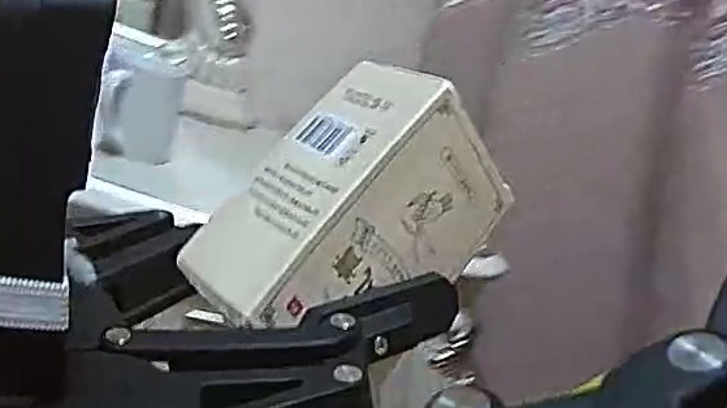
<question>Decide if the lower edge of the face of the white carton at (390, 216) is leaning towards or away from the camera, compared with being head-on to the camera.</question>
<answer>away</answer>
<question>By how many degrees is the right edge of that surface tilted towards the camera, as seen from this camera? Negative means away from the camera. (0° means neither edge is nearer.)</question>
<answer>-37</answer>
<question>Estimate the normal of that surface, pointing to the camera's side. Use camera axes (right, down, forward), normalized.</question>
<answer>[0.56, 0.18, -0.80]</answer>
